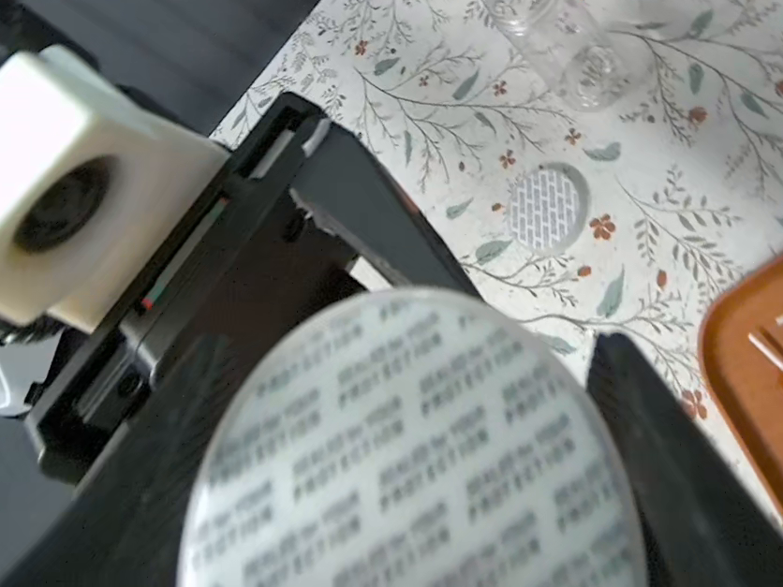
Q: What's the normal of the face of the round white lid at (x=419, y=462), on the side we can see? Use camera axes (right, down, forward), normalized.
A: x=-0.07, y=-0.39, z=-0.92
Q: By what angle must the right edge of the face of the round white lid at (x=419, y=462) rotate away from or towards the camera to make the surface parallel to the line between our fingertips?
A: turn it away from the camera by 2°
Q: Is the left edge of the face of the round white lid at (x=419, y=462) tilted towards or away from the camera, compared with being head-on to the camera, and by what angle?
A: away from the camera by 2°
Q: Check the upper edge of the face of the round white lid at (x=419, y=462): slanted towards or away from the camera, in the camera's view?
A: away from the camera
